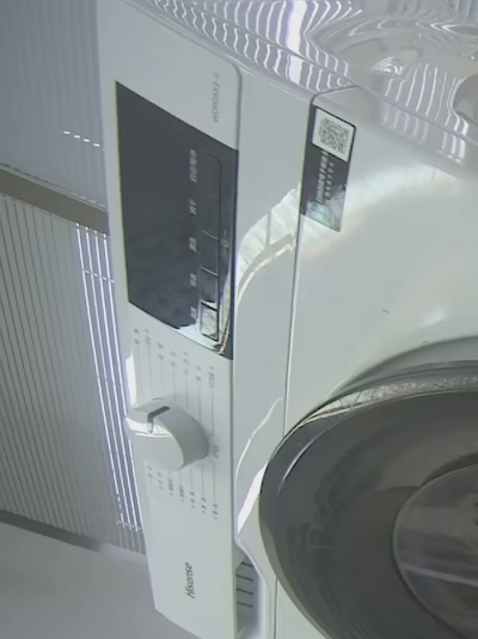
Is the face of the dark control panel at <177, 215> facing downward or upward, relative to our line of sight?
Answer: Down.
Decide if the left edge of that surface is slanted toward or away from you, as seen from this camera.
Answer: Away.
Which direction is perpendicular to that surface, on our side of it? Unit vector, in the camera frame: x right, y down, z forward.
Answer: (-0.64, 0.39, -0.66)
